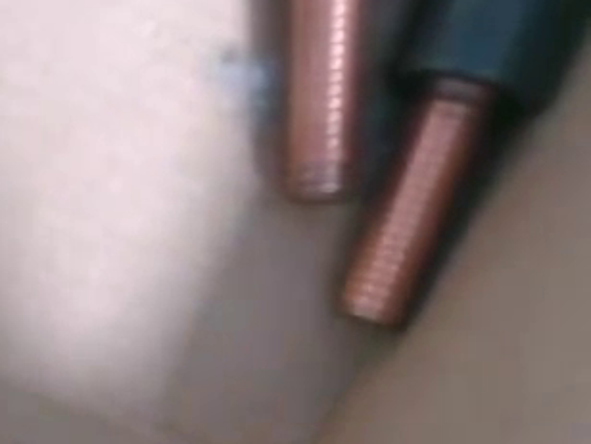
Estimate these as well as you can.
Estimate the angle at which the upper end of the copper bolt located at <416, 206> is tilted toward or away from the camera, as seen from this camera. 8 degrees away from the camera
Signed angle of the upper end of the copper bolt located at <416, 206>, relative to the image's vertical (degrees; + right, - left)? 23
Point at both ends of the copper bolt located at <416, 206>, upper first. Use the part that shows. <468, 81> and <367, 320>
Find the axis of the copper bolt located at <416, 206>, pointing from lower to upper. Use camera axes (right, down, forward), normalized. (0.34, -0.94, 0.08)
